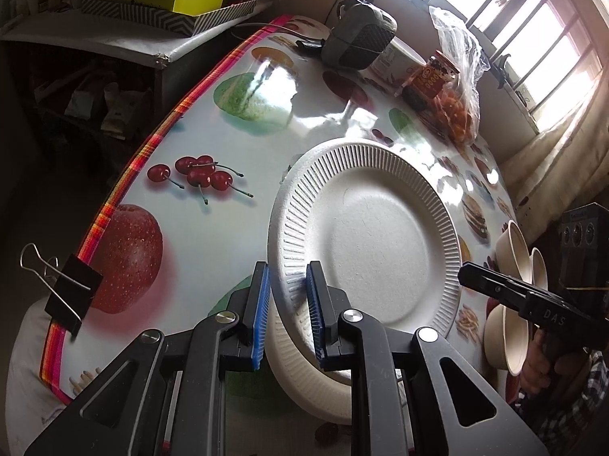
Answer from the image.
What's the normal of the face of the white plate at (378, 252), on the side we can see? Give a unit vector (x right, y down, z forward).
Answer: x=0.41, y=-0.26, z=-0.88
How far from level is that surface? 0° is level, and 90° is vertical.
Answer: 8°
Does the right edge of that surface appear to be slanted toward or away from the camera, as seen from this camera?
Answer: away from the camera
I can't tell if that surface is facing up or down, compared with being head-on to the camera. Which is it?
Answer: up
